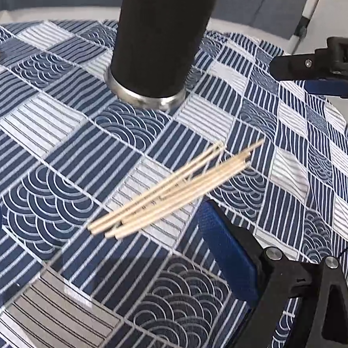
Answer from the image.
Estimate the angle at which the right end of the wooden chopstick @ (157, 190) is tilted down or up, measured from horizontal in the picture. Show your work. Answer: Ends: right (222, 144); left (89, 230)
Result: Up by 33°.
